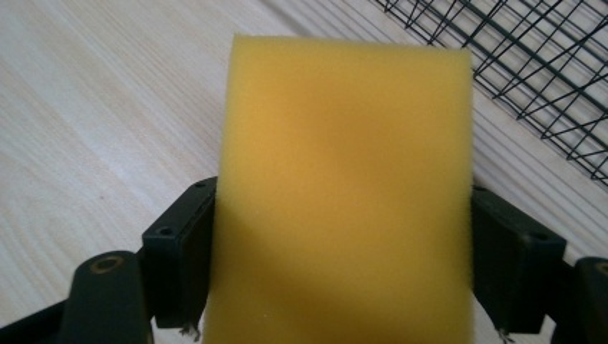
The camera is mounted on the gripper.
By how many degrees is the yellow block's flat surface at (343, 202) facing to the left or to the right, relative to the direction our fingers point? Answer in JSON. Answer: {"direction": "right", "degrees": 1}
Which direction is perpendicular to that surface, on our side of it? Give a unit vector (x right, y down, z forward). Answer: x=0.02, y=-0.09, z=-1.00
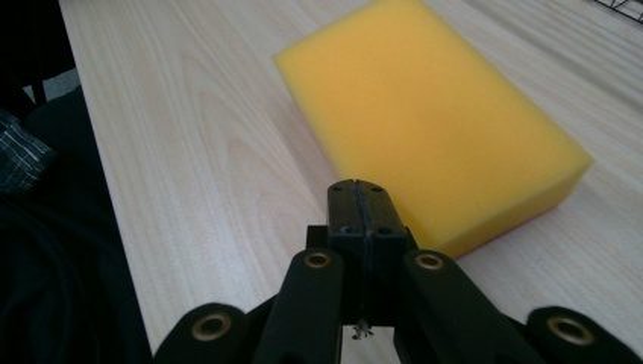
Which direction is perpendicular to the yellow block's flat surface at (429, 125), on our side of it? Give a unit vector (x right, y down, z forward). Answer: x=-0.23, y=-0.41, z=-0.88
